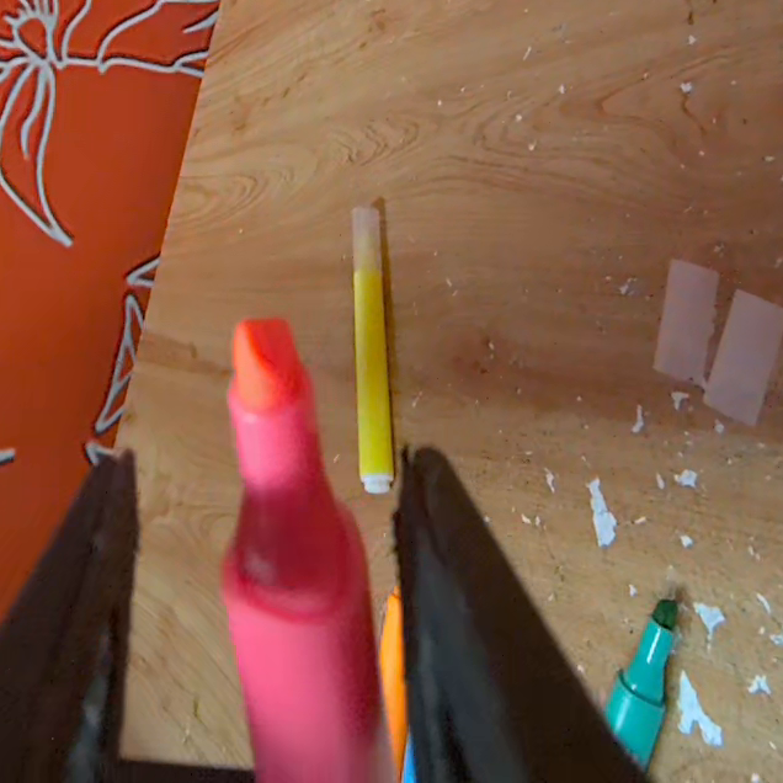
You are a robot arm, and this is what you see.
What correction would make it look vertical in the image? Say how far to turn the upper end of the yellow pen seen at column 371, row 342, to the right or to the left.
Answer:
turn it 2° right
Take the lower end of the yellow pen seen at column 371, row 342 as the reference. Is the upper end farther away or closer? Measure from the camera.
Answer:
farther away
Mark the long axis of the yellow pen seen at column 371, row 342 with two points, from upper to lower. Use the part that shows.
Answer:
column 366, row 206 and column 376, row 494
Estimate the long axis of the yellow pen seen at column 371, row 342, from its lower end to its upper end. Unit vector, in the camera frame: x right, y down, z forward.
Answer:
(-0.03, -0.95, 0.31)
